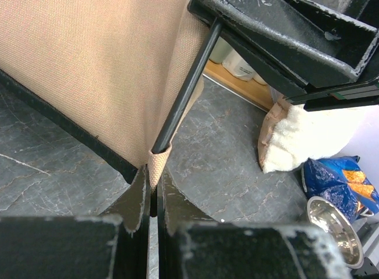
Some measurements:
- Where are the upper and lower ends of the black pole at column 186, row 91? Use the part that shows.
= column 220, row 19 and column 156, row 155
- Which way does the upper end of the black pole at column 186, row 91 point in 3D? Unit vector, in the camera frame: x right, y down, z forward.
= x=0.42, y=-0.91, z=0.06
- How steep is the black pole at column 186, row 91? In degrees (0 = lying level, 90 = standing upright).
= 44 deg
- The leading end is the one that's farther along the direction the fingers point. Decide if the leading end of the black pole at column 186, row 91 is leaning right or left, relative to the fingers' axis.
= right
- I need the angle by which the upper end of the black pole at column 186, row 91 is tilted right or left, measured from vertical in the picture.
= 25 deg right
